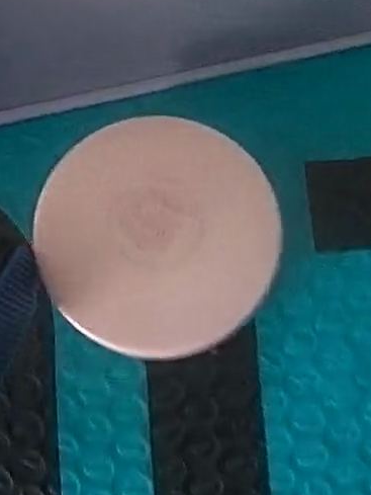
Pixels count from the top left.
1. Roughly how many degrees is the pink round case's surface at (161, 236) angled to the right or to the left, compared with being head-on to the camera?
To the left by 3°
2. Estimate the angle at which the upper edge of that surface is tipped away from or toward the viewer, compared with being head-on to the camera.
Away from the viewer by 12°
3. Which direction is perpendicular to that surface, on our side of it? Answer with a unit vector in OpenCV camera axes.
x=-0.01, y=-0.20, z=-0.98
